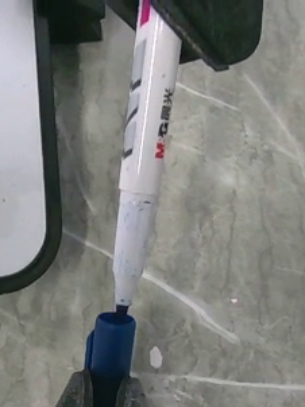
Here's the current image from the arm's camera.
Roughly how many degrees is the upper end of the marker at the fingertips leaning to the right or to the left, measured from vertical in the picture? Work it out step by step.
Ends: upper column 165, row 3; lower column 122, row 313
Result: To the right by 8°
